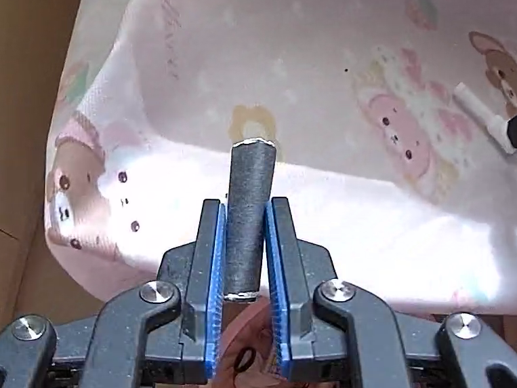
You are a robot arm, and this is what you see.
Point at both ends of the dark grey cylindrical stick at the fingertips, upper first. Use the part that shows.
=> (x=256, y=138) and (x=236, y=301)
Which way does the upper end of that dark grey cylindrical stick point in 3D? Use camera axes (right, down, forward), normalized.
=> (0.11, -0.96, 0.26)
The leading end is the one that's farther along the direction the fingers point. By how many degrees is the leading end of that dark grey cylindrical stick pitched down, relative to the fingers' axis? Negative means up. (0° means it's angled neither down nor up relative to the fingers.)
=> -48
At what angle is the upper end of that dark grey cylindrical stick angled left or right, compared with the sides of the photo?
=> Right by 7 deg
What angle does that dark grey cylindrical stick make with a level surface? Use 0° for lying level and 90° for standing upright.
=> 3 deg
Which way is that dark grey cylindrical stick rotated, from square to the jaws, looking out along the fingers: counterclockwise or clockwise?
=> Clockwise
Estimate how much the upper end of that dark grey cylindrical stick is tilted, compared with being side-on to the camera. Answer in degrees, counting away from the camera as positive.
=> 12
